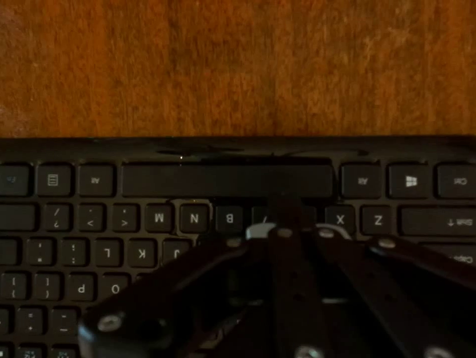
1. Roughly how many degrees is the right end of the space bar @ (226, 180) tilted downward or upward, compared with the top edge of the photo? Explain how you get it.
Ends: right (332, 178); left (122, 183)
Result: Upward by 1 degree
